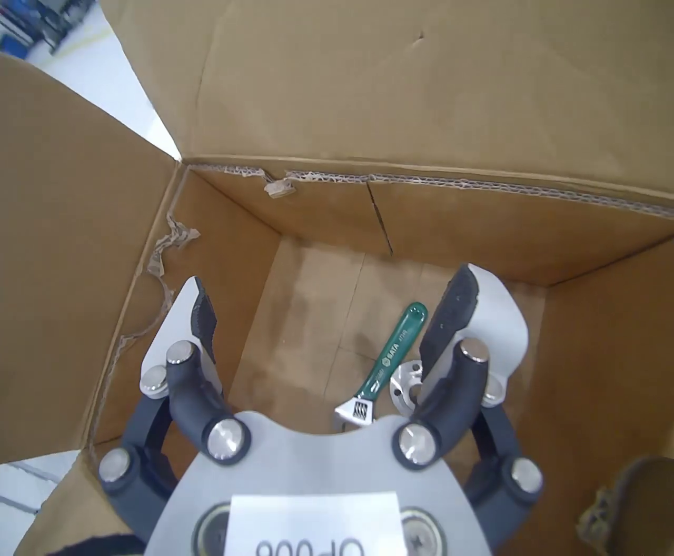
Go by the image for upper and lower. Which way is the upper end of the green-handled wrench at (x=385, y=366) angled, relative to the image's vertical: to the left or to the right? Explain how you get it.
Ends: upper (x=422, y=304); lower (x=343, y=433)
Result: right
